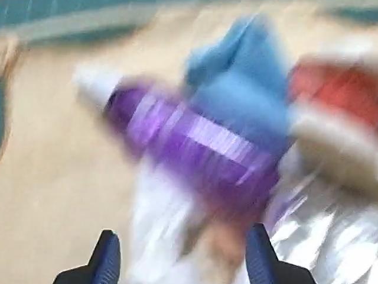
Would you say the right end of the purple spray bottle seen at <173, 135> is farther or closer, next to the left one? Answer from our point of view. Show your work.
Ends: right <268, 202>; left <77, 69>
Axis, left to right (right, down, forward): [0.74, 0.51, -0.43]
Result: closer
